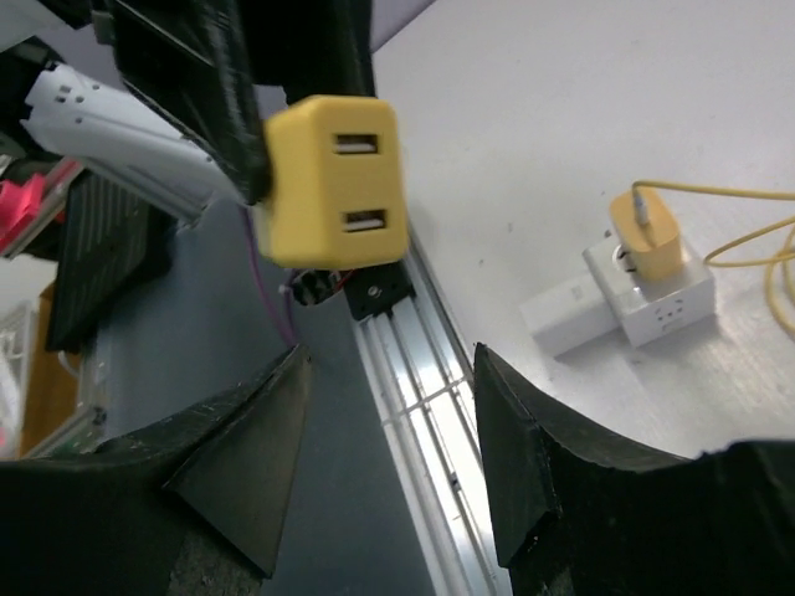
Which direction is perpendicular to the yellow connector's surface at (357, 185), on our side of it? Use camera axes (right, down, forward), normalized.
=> [0.51, 0.14, -0.85]
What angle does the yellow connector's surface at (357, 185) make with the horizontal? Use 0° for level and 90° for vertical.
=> 72 deg
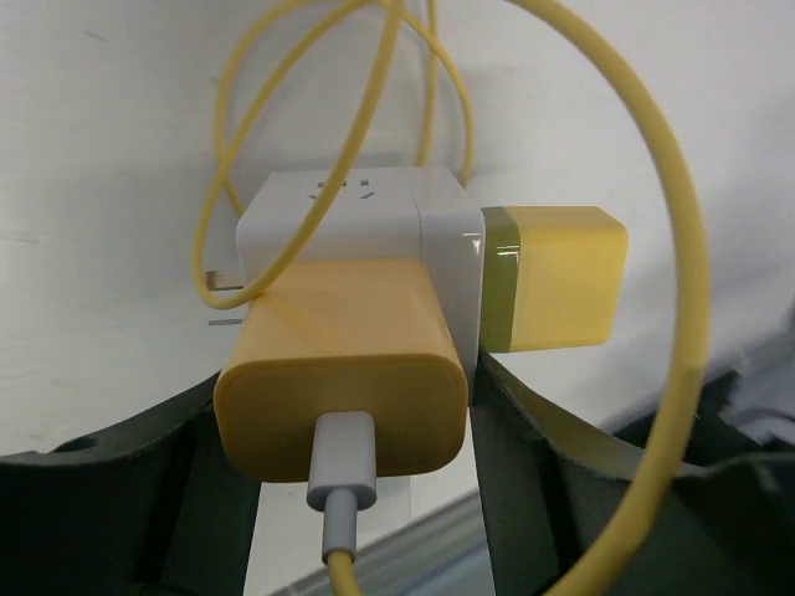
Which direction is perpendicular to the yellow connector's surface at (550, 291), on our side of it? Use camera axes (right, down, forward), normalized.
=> [0.13, 0.45, -0.88]
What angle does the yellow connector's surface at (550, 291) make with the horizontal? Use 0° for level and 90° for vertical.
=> 23 deg
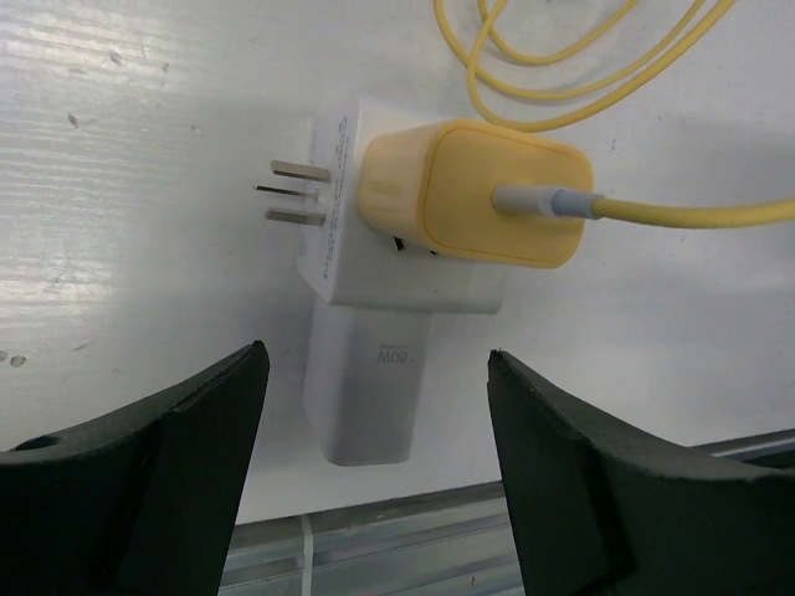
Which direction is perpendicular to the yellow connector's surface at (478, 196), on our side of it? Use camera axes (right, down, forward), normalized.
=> [0.28, 0.23, -0.93]
